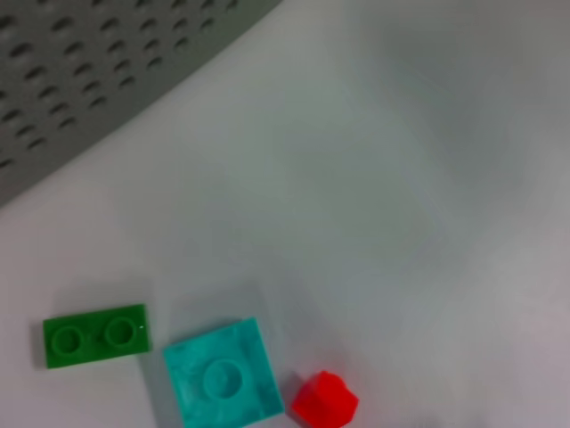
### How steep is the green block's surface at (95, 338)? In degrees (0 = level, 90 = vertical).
1 degree

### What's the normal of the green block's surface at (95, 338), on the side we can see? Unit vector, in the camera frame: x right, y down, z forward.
x=0.14, y=-0.18, z=-0.97

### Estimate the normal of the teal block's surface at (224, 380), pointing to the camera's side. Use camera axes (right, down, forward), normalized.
x=0.11, y=-0.19, z=-0.98

